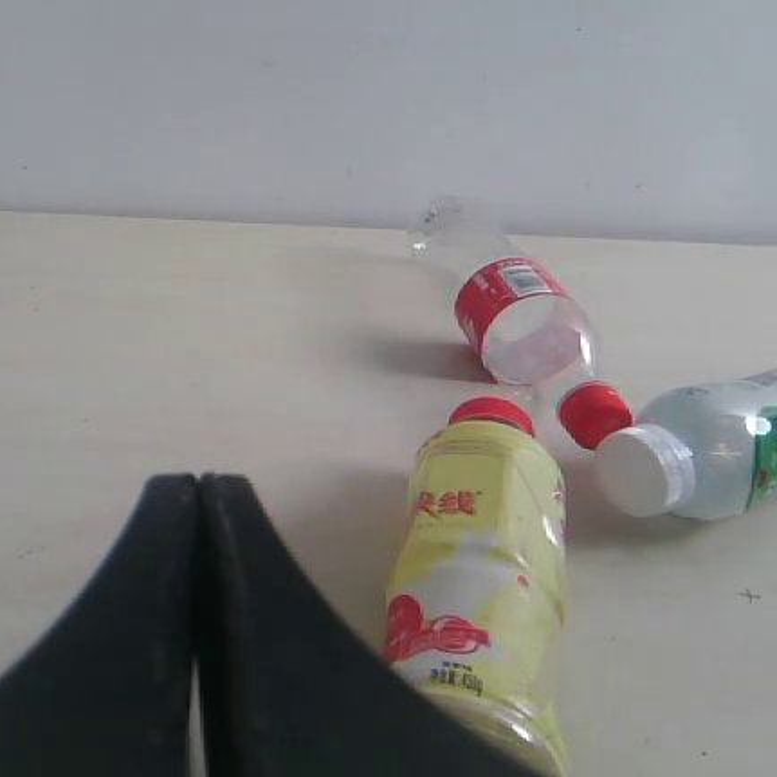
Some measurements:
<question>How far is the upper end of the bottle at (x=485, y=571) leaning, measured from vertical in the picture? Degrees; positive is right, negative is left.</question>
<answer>2</answer>
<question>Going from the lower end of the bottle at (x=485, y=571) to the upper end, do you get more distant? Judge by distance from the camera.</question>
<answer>yes</answer>
